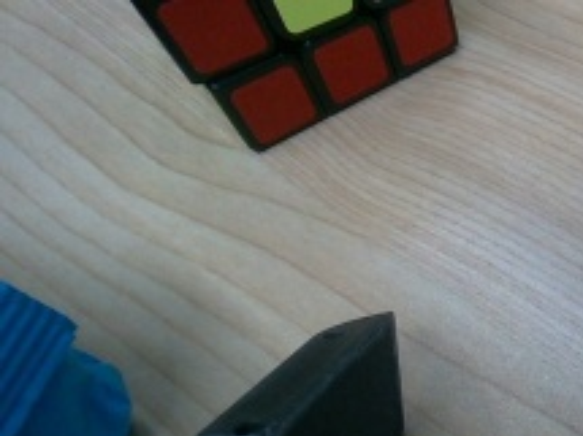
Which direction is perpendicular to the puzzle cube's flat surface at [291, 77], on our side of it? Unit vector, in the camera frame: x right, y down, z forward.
x=0.36, y=0.58, z=-0.73
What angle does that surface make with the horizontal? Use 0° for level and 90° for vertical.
88 degrees
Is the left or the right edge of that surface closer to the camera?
Left
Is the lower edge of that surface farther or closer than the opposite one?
Farther
